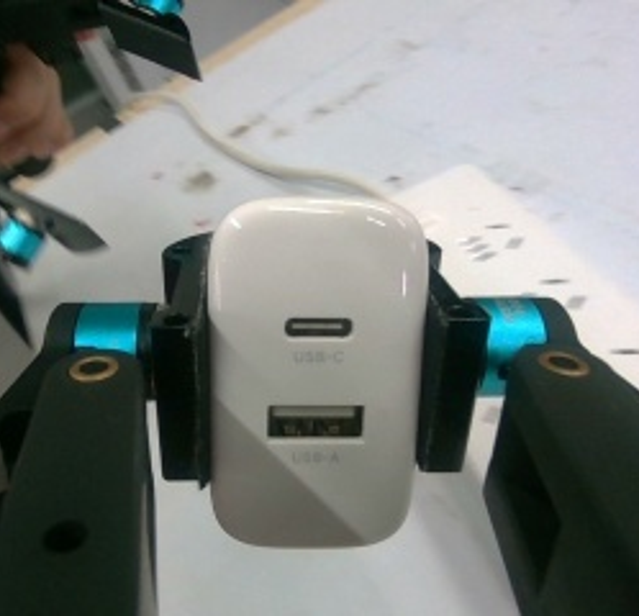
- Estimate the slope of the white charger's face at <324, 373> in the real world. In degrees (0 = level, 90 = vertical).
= 54 deg
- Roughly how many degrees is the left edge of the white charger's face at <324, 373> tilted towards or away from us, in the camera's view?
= Towards by 5 deg
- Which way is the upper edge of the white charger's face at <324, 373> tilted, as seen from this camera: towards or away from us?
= Towards
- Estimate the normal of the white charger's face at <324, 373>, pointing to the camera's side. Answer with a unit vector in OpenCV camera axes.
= x=0.08, y=0.16, z=-0.98
